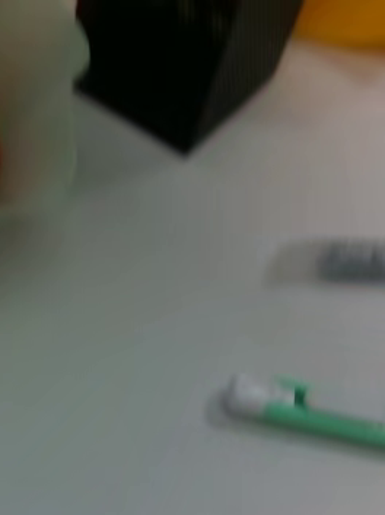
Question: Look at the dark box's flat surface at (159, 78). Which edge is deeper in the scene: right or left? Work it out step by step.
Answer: Normal (right, down, forward): [-0.53, 0.57, -0.63]
Result: Left

